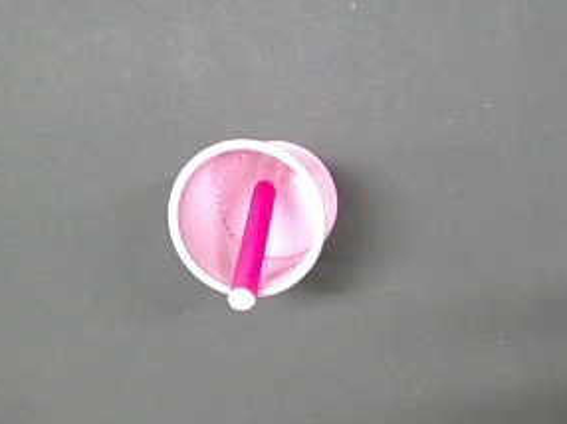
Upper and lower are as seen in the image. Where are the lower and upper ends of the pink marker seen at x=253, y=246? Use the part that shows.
x=239, y=311 and x=266, y=181
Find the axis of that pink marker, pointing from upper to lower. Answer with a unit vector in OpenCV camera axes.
x=-0.13, y=0.67, z=-0.73
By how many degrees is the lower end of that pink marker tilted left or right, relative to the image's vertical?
12° left
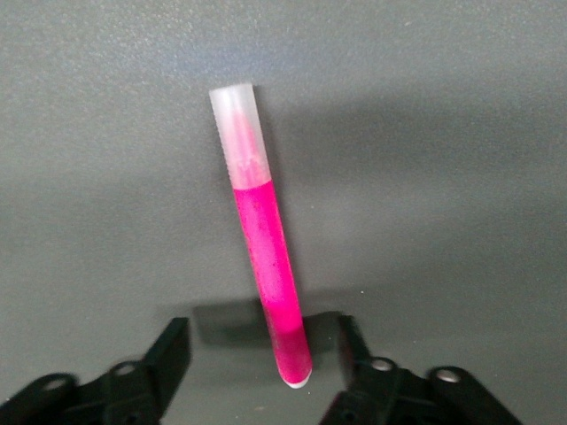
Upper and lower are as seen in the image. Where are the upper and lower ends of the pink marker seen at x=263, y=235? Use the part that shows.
x=230, y=86 and x=298, y=387
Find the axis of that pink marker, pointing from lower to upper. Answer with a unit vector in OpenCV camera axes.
x=-0.19, y=-0.94, z=-0.27
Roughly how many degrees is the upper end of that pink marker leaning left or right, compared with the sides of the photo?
13° left
